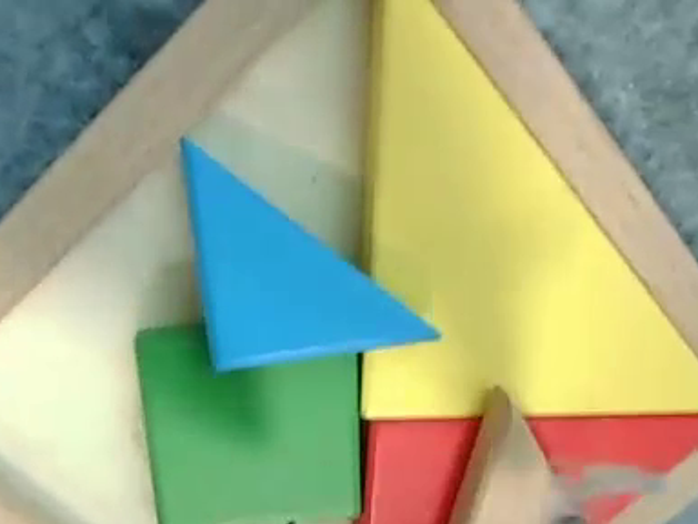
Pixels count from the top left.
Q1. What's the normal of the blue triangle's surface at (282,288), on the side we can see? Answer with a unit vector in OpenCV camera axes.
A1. (0.25, -0.18, -0.95)

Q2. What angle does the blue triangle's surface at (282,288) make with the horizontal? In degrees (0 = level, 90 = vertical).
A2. 20°

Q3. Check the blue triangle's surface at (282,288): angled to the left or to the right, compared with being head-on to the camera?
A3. right

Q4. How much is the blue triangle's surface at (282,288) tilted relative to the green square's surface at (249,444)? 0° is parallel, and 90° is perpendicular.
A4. 20°

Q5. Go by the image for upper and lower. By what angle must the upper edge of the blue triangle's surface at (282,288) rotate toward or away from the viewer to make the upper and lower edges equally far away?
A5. turn it 9° toward the viewer

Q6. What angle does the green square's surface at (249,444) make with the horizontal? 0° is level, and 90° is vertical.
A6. 0°

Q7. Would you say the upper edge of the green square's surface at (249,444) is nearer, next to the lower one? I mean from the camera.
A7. yes

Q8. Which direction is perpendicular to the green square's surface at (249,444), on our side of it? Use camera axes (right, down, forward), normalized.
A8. (0.19, 0.17, -0.97)

